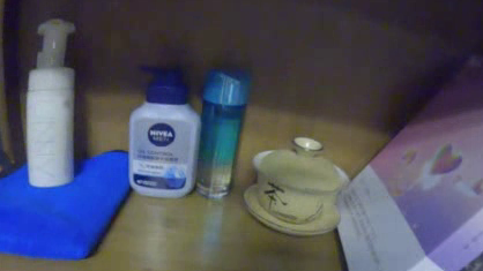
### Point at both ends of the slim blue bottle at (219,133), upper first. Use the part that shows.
(228,70) and (211,197)

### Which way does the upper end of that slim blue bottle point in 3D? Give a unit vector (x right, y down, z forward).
[0.14, -0.93, -0.33]

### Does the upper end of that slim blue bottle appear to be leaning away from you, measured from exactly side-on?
No

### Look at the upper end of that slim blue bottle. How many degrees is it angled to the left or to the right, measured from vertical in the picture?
8 degrees to the right

